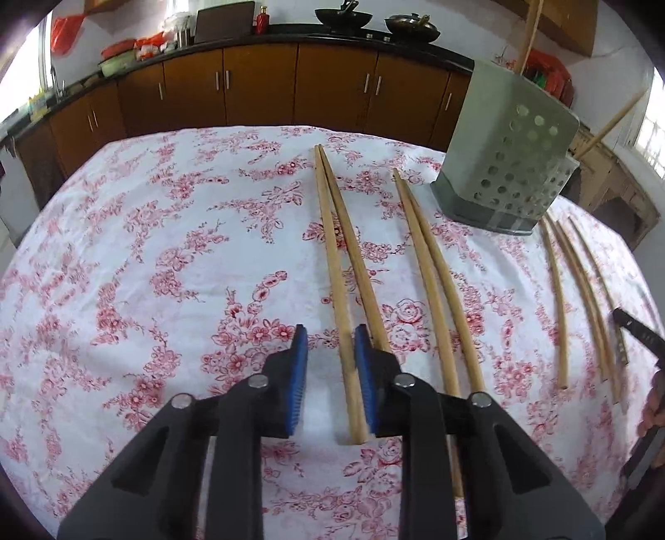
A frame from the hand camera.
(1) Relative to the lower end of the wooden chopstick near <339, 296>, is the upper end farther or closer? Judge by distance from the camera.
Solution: Farther.
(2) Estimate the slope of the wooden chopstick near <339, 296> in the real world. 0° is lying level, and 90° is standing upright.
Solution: 0 deg.
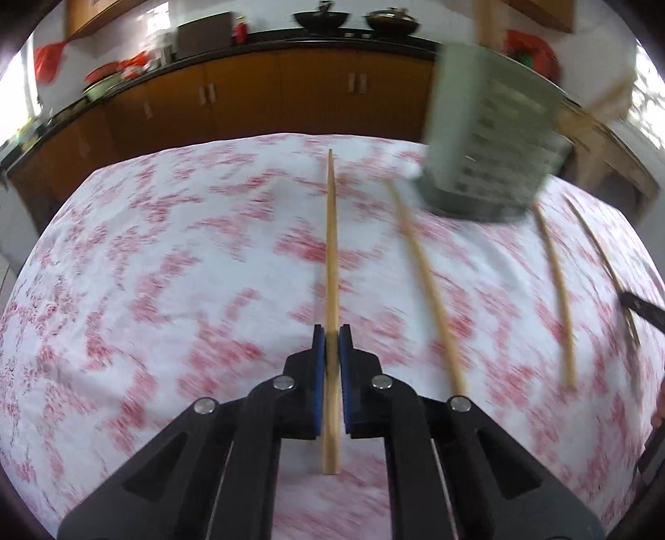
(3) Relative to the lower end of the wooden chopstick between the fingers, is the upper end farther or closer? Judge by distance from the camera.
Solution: Farther.
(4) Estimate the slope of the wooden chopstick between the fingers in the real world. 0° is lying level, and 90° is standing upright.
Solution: 0 deg.
